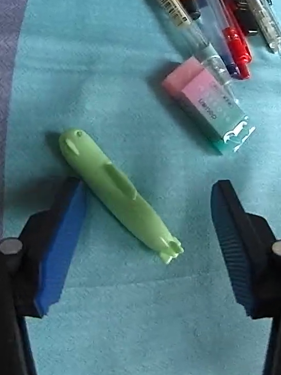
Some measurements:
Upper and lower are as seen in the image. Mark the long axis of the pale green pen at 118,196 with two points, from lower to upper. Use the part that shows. 175,258 and 64,131
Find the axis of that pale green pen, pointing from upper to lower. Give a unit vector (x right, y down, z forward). x=0.66, y=0.75, z=0.06
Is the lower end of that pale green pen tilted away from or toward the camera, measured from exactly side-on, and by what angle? 2° away
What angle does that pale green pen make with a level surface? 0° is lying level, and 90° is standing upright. 2°
